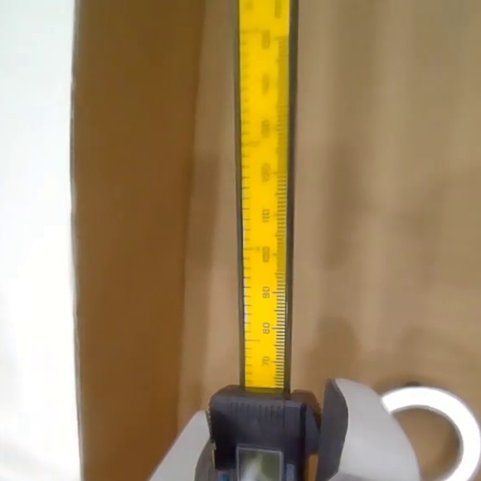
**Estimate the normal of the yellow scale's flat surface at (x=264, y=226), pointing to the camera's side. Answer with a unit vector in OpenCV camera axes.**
[-0.15, -0.08, -0.98]

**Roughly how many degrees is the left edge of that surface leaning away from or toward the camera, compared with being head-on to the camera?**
away by 6°

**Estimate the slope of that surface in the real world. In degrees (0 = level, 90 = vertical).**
11°

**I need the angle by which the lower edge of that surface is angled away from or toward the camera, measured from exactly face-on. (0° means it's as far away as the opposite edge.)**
toward by 6°

